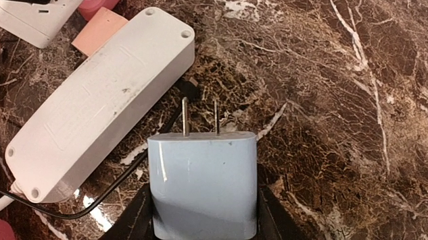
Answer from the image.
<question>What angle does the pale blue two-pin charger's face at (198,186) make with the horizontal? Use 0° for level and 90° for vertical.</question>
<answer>13 degrees</answer>
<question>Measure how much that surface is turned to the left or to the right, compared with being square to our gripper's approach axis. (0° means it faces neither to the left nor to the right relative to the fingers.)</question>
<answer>Right by 1 degree</answer>
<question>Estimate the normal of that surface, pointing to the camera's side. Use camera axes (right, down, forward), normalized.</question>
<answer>[0.04, 0.01, -1.00]</answer>
